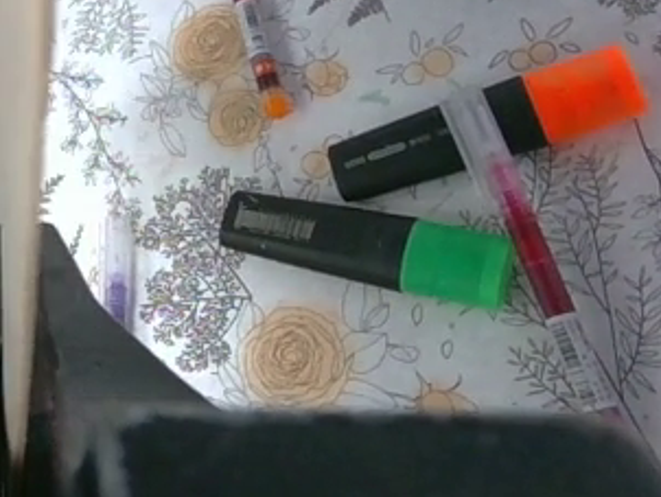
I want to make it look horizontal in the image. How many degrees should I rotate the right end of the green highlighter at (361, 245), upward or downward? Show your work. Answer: Ends: right (513, 277); left (222, 216)
Result: turn it up by 12°
